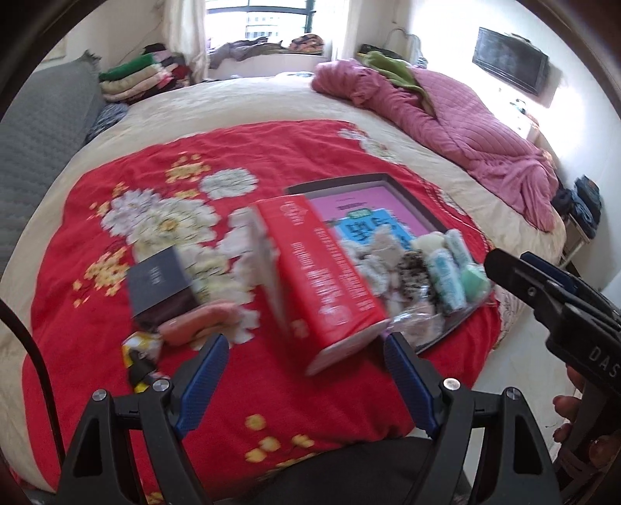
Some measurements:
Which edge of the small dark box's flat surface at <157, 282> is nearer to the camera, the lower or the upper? lower
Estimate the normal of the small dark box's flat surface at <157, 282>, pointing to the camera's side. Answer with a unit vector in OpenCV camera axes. x=0.07, y=-0.69, z=-0.72
